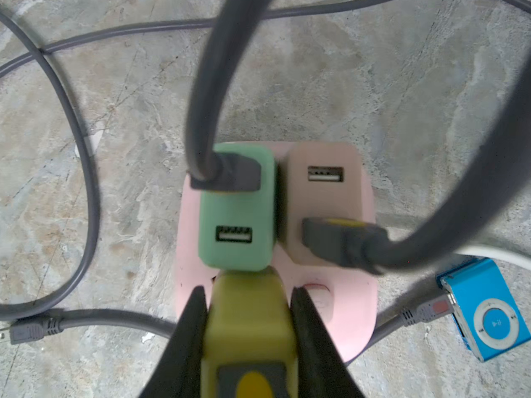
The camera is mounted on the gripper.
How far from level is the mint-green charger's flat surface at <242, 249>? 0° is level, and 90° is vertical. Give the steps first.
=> Normal (right, down, forward): (0.04, 0.13, -0.99)
Up: (0.04, 0.00, -1.00)
Result: 8 degrees.
